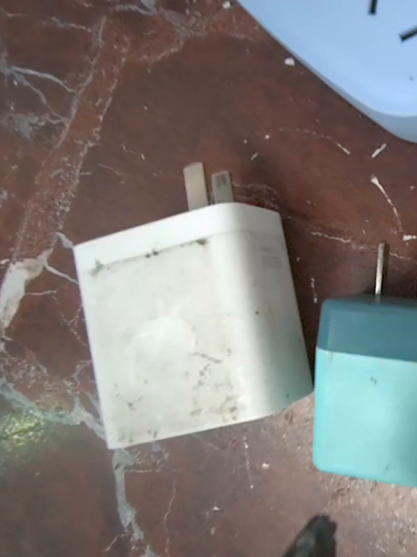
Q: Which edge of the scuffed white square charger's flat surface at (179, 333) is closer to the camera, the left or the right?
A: Right.
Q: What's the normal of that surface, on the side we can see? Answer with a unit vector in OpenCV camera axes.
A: [-0.59, 0.00, -0.81]
